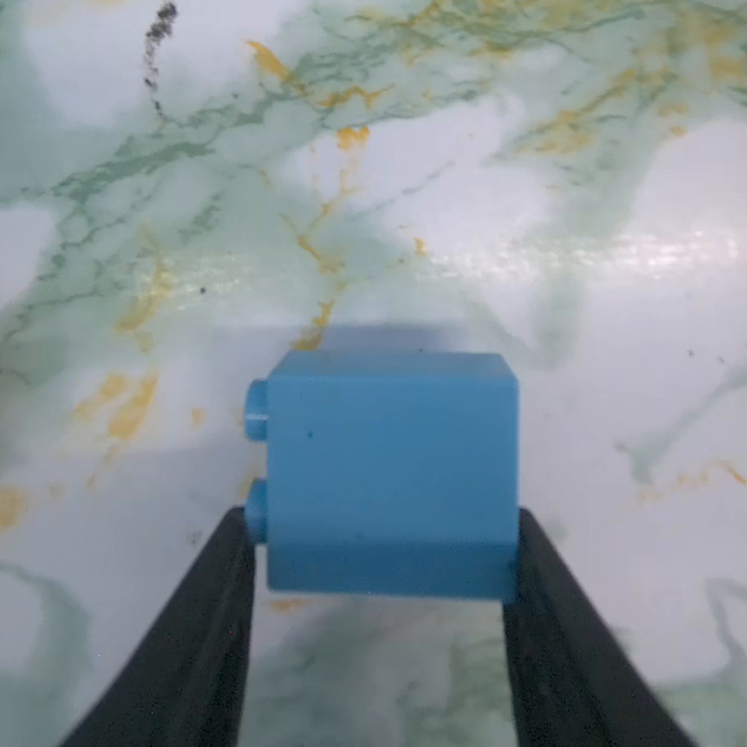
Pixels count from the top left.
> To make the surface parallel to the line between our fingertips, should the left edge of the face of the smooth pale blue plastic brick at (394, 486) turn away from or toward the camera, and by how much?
Turn it 2° toward the camera
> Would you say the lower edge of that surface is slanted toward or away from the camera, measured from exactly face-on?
Away
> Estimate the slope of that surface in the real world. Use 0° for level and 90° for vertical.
4°
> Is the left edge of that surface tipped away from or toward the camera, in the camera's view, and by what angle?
0°
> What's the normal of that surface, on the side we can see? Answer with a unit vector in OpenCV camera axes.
x=-0.03, y=0.25, z=-0.97
